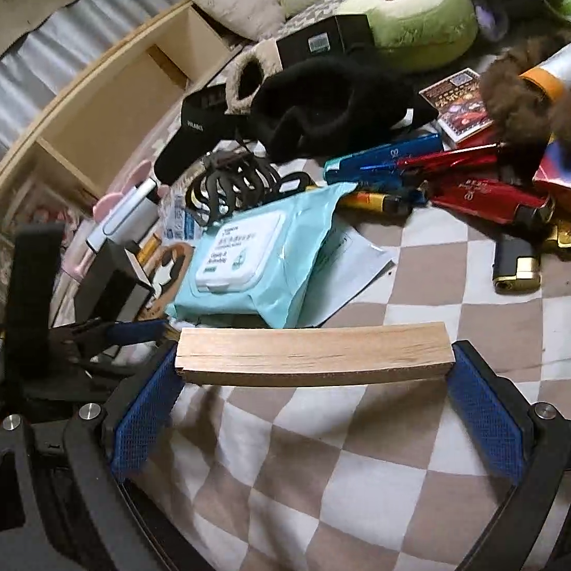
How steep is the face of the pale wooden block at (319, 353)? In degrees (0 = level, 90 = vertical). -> 31 deg.
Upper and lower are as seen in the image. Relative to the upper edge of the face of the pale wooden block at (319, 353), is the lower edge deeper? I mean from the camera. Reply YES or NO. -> NO
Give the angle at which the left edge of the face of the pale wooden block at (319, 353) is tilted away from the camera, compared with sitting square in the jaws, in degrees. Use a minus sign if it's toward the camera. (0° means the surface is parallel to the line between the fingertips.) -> 0
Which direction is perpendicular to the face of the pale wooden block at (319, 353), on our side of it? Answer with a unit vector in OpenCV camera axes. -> x=-0.07, y=-0.63, z=-0.77
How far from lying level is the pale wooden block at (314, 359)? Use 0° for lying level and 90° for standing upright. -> 31 deg.
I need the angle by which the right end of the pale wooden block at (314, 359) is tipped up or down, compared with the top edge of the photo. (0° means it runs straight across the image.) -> Up by 2 deg.
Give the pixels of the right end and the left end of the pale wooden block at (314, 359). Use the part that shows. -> (453, 347) and (175, 358)
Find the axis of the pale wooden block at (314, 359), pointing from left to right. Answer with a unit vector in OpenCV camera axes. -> x=1.00, y=-0.03, z=-0.07
